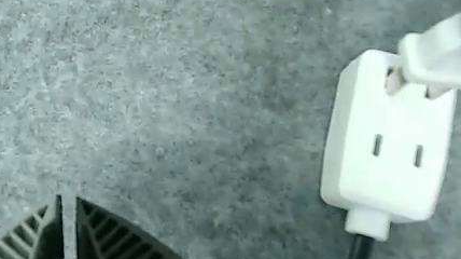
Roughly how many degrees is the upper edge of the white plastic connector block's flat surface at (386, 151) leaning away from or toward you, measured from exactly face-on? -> Away from me by 2°.
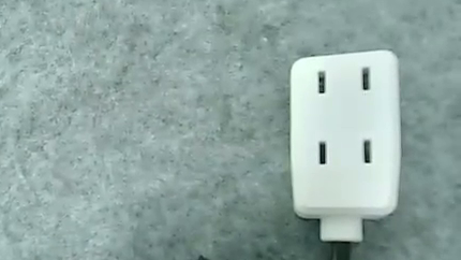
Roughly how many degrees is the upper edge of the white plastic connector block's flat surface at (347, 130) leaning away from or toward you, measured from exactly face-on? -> Away from me by 14°.
